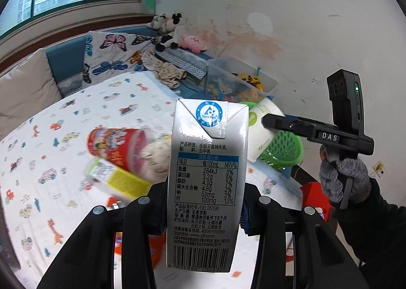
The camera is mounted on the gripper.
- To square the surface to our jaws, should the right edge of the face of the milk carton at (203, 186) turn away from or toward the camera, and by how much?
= Turn it 3° away from the camera.
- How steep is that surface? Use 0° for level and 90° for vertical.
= 38°.
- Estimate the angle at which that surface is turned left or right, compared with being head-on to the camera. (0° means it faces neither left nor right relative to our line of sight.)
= 1° left.
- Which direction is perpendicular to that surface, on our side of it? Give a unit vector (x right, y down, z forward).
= (-0.03, -0.09, -1.00)
